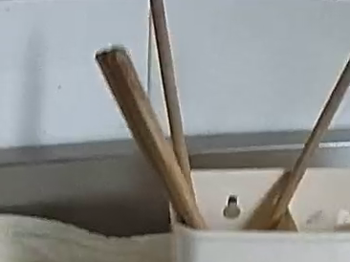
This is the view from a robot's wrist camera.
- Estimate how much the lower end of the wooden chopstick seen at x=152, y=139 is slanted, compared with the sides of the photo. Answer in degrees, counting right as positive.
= 27
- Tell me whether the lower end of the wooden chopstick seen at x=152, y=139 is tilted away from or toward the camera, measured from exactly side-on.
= Away
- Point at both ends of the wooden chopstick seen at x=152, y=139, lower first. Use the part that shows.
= x=199, y=230 and x=106, y=48
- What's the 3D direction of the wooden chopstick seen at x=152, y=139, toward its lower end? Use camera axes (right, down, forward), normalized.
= [0.35, 0.73, 0.58]
